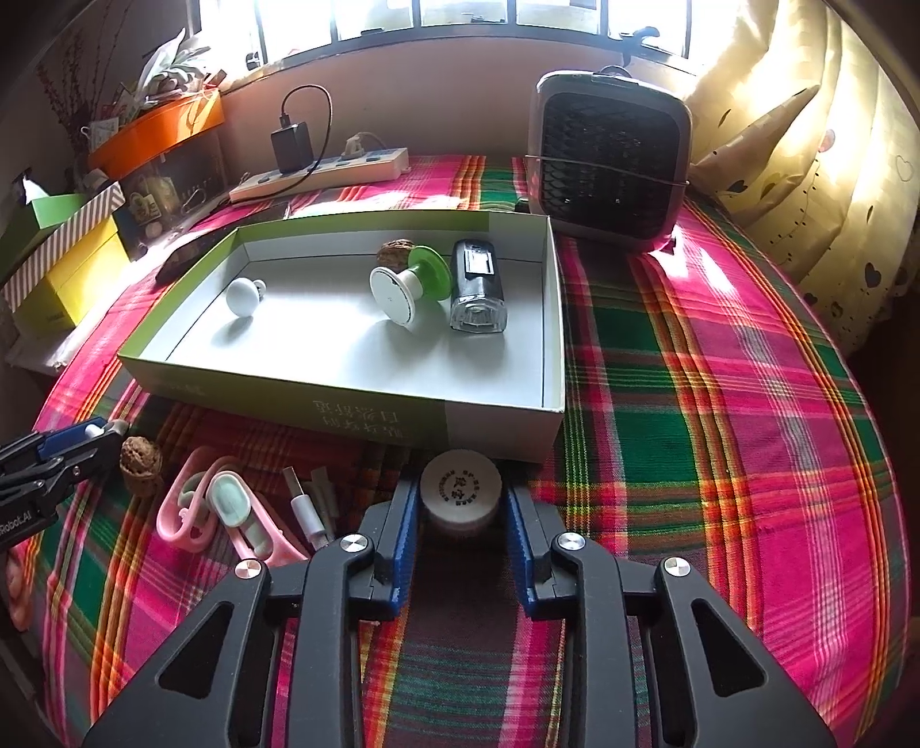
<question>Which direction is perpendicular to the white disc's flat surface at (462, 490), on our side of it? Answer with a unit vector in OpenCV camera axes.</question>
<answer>[-0.03, -0.58, -0.81]</answer>
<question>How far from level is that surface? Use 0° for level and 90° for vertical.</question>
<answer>6°</answer>
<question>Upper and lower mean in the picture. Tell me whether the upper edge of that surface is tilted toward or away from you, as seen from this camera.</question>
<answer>Away</answer>
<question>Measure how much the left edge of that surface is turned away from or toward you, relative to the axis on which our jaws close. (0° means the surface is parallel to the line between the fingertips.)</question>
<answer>Away by 2°</answer>
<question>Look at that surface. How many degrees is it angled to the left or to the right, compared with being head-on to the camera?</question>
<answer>Left by 1°</answer>
